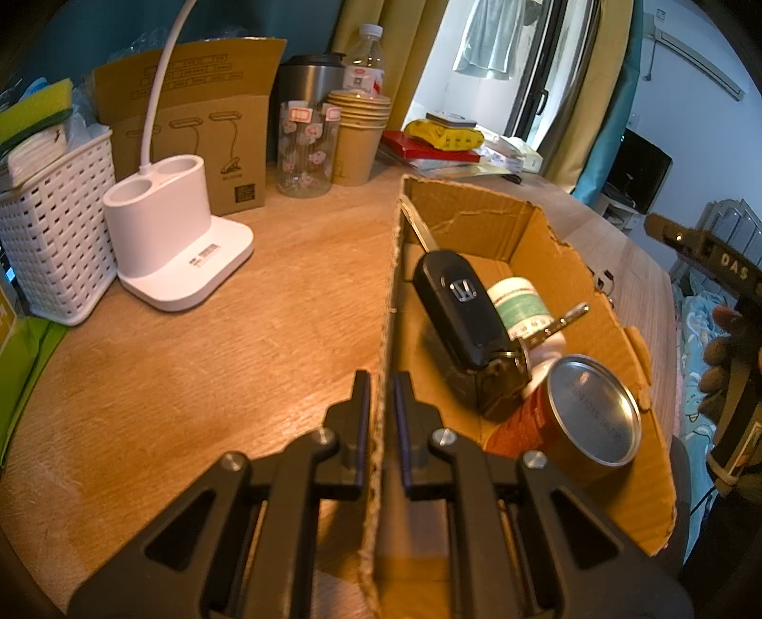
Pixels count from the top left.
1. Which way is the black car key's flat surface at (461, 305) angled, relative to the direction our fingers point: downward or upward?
up
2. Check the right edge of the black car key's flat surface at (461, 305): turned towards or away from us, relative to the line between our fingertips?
away
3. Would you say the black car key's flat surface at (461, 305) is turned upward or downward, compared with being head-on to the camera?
up
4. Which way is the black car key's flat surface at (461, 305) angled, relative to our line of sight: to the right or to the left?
right
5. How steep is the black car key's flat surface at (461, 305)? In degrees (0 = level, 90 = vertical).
16°
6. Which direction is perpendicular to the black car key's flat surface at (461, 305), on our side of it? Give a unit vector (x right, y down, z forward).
[0.20, -0.45, -0.87]
